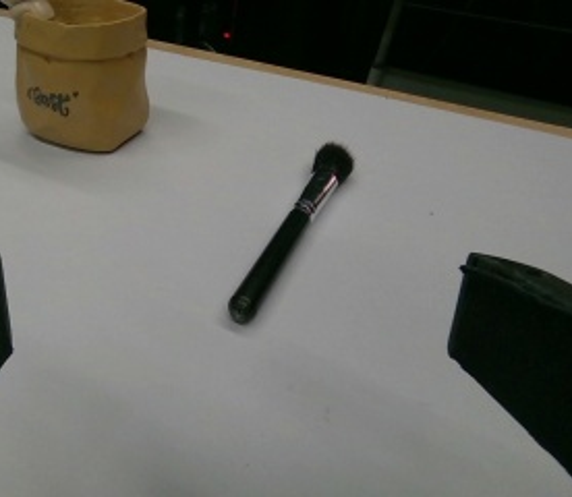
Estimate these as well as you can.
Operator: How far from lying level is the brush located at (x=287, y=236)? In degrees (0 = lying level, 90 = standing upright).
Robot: 0 degrees.
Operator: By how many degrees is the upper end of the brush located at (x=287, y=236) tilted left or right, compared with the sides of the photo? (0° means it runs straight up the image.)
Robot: 34 degrees right.
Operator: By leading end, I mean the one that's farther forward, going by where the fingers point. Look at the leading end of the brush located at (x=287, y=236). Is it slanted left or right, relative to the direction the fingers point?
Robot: Right.
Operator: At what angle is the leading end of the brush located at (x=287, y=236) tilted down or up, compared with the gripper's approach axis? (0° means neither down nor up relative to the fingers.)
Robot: 20 degrees up.
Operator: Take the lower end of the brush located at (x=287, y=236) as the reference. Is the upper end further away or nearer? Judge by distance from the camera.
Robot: Further away.
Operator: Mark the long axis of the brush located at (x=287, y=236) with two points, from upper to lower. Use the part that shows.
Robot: (x=346, y=148) and (x=232, y=320)
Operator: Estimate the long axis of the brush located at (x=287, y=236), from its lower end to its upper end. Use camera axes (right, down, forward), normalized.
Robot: (0.34, -0.53, 0.77)
